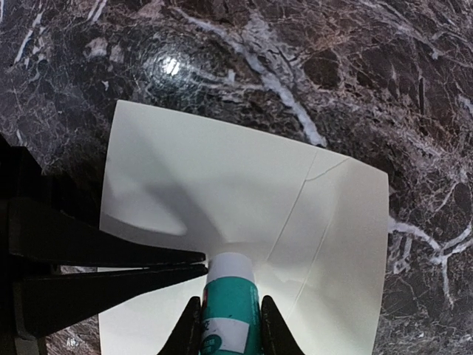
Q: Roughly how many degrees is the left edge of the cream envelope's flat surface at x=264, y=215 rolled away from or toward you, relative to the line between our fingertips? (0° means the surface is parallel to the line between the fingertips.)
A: 8 degrees away.
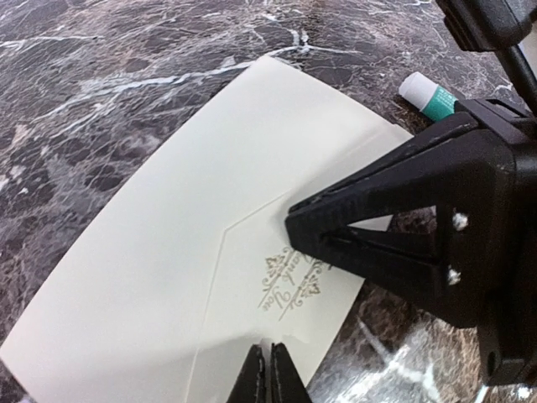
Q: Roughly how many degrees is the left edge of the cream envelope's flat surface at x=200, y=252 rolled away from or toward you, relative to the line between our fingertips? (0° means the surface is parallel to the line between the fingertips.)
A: 8 degrees toward.
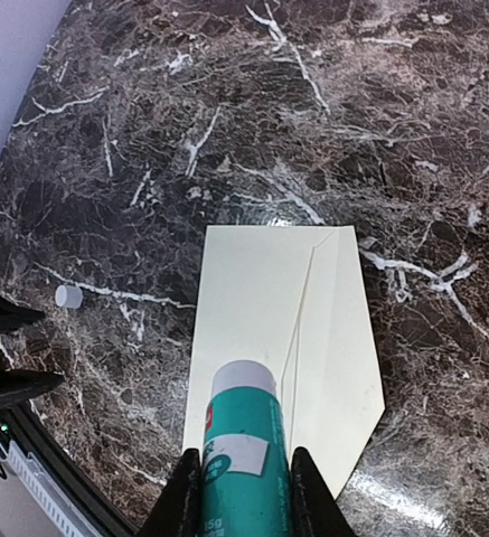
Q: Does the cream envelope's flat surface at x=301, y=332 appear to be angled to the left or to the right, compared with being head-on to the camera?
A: Left.
